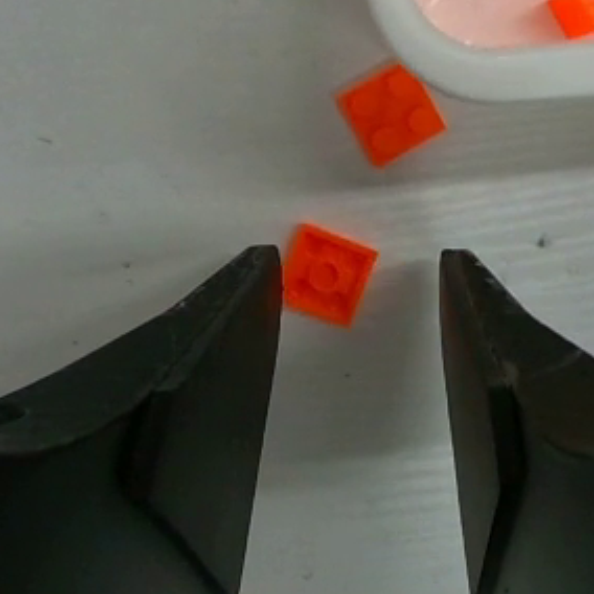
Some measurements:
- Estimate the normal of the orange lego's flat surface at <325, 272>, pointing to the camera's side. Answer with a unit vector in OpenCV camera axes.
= (0.00, 0.17, -0.98)
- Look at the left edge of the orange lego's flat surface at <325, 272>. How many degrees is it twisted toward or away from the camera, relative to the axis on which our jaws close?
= 7 degrees toward.
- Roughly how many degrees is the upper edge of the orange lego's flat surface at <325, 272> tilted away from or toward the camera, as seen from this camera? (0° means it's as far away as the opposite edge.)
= 8 degrees toward.
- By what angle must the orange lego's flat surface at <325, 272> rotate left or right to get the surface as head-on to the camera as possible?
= Turn it 2 degrees left.
